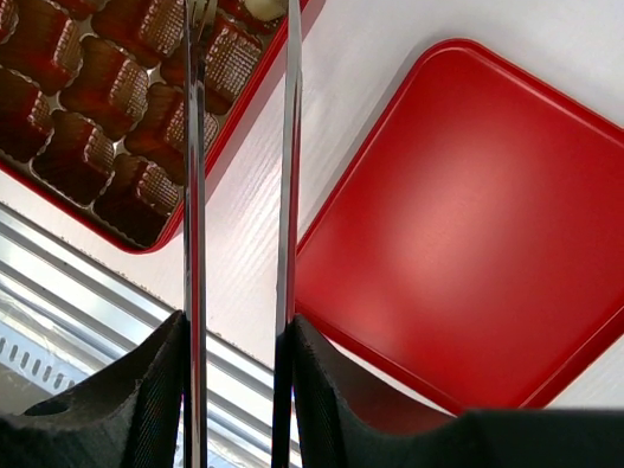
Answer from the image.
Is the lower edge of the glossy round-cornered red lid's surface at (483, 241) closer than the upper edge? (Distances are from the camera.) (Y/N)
N
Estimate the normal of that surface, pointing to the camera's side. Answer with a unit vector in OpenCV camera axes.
(-0.07, 0.27, -0.96)
